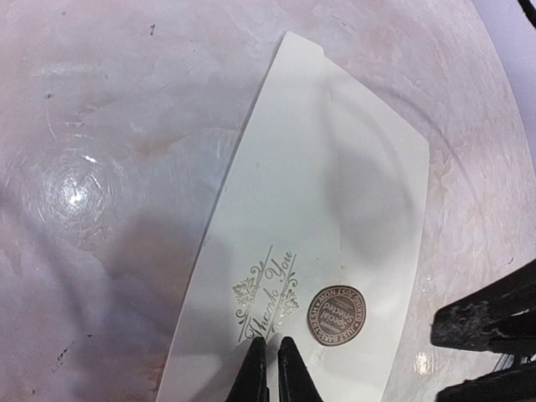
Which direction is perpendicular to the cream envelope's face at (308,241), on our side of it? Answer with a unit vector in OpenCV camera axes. (0.47, -0.13, -0.88)
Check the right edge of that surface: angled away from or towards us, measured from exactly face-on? Away.
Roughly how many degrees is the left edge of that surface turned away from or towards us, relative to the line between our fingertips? 28 degrees towards.
